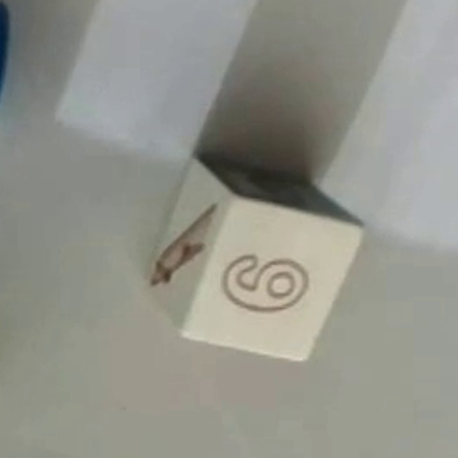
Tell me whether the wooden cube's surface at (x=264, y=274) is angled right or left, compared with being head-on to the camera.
Right.
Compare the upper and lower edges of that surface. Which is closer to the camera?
Upper.
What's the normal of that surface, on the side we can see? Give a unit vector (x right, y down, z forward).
(0.31, 0.35, -0.89)
